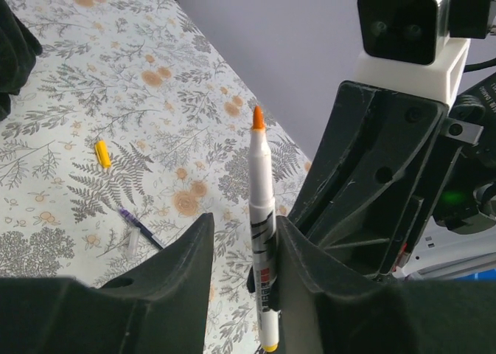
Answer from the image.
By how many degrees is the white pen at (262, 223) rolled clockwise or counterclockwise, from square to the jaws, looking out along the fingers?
3° counterclockwise

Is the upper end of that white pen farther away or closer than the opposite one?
Closer

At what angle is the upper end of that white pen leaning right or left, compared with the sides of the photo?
2° left

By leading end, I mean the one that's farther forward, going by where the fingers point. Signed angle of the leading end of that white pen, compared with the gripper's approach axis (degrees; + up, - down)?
71

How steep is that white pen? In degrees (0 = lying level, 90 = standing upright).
46°

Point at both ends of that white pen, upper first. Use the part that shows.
(258, 106) and (267, 352)

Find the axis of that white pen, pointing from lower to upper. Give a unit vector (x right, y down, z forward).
x=-0.05, y=-0.86, z=-0.50

